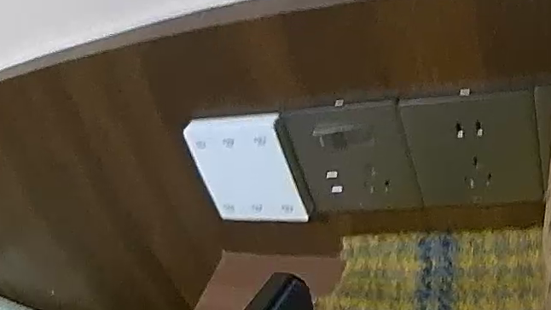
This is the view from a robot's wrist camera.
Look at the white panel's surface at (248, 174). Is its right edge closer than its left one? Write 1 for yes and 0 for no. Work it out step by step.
Normal (right, down, forward): x=-0.42, y=0.56, z=-0.72
Result: 1
